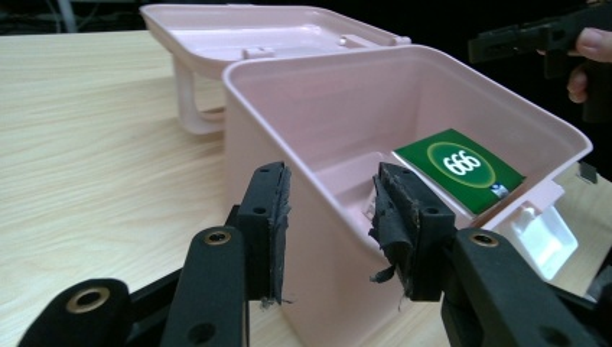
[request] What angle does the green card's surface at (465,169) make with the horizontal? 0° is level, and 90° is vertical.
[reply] 2 deg
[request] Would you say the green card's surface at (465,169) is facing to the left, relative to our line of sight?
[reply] no
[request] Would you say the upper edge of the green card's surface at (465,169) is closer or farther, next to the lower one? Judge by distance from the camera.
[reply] farther
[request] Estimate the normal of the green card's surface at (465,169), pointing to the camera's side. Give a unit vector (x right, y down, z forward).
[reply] x=0.17, y=-0.72, z=-0.67
